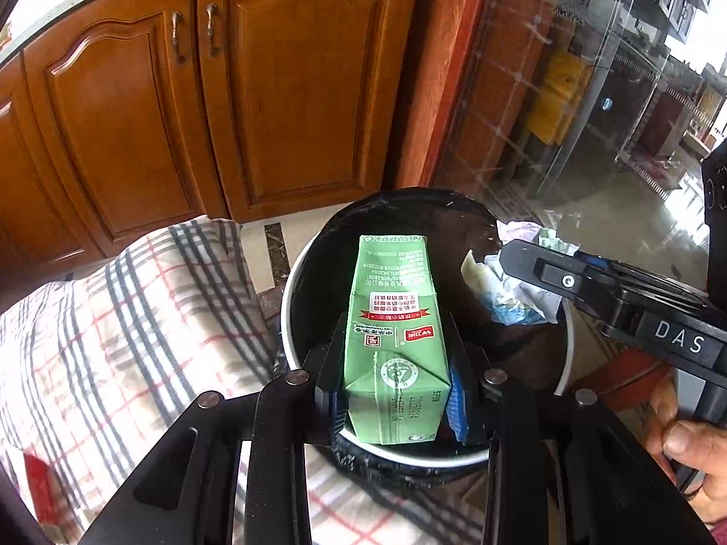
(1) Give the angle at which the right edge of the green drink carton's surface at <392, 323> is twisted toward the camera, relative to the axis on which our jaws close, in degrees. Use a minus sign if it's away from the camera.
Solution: 1
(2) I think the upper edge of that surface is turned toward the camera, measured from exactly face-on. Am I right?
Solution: No.
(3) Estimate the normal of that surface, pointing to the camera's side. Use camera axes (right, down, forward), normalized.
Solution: [-0.07, -0.78, -0.62]
